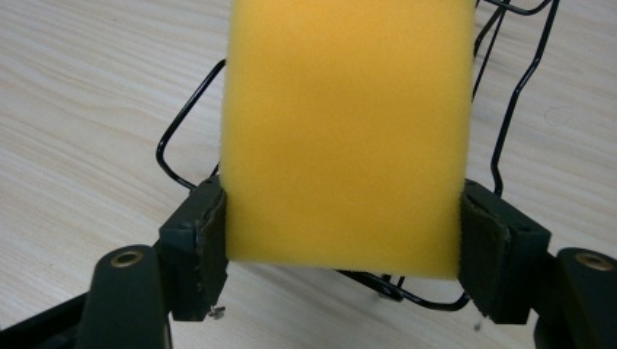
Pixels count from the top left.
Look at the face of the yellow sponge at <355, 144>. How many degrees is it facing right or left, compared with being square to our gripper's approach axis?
3° left.
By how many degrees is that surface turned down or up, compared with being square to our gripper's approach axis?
14° up.
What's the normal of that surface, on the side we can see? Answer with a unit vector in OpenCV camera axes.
[-0.05, 0.06, -1.00]
